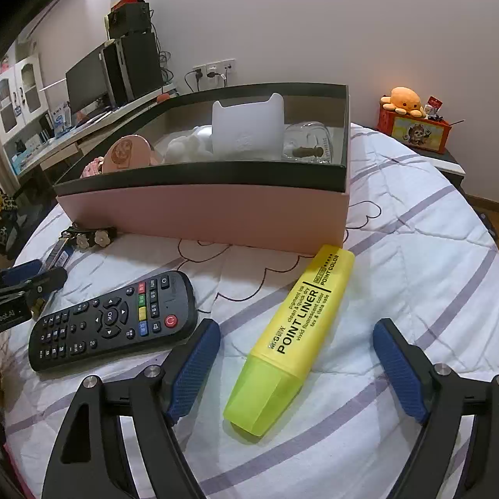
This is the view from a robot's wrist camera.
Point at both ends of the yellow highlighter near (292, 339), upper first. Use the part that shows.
(339, 246) and (242, 429)
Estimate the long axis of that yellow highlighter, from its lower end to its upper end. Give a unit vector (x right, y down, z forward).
[0.53, -0.69, 0.49]
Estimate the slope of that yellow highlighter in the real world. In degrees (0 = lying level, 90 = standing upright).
1 degree.
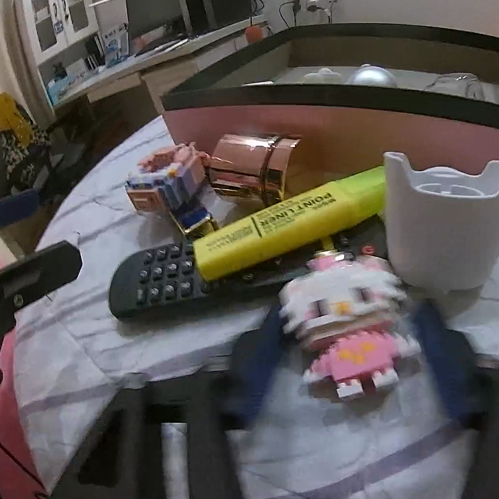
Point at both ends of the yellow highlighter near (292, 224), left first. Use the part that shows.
(197, 266) and (389, 184)
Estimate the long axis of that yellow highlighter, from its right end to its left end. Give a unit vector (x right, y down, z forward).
[-0.92, 0.40, 0.03]
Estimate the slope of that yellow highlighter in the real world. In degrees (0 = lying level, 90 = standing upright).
1 degree.
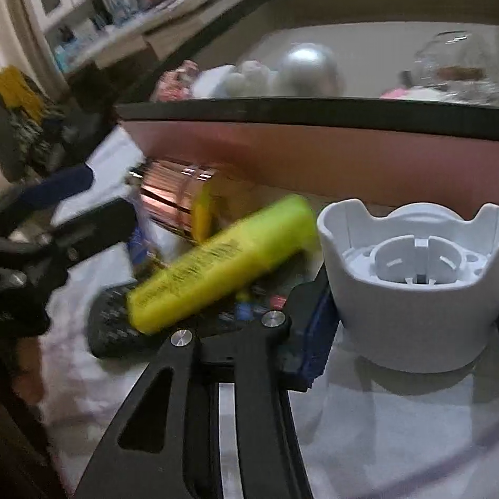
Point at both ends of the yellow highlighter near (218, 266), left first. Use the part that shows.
(128, 320) and (312, 211)
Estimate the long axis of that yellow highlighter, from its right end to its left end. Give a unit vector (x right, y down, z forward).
[-0.85, 0.49, 0.21]
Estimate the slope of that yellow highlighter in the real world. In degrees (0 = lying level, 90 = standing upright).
1 degree.
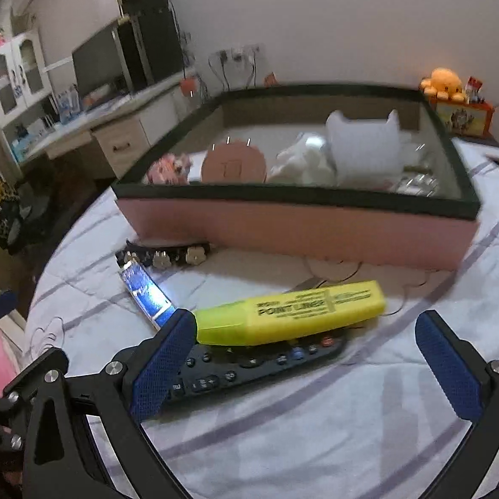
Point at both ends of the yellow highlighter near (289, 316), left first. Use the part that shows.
(195, 331) and (383, 294)
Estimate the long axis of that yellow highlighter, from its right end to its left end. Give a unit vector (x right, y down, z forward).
[-0.98, 0.17, 0.05]
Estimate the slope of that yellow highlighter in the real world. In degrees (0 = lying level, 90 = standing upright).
6 degrees.
